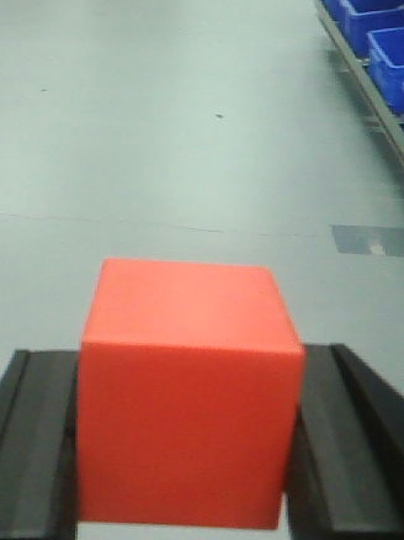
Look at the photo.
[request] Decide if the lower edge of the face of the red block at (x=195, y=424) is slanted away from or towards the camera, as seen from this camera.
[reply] Away
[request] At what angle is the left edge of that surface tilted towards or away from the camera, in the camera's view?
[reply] Towards by 6°
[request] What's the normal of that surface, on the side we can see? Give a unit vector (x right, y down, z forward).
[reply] [0.09, 0.48, -0.87]
